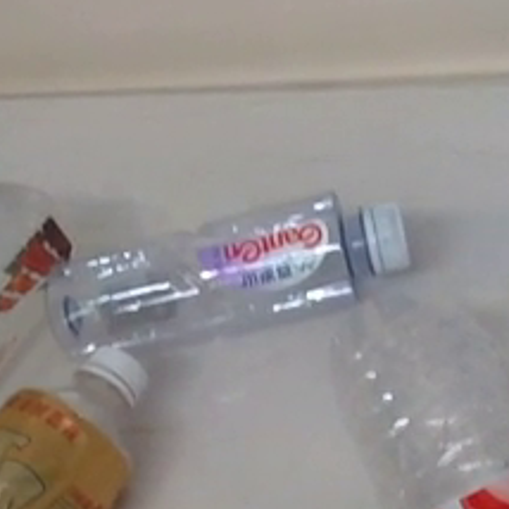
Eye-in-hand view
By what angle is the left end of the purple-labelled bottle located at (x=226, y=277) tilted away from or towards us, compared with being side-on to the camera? away by 15 degrees
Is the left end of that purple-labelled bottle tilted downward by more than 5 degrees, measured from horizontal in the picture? yep
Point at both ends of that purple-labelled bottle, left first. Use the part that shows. (x=51, y=319) and (x=406, y=235)
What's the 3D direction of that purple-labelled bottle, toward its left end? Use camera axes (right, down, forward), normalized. x=-0.95, y=0.22, z=0.21
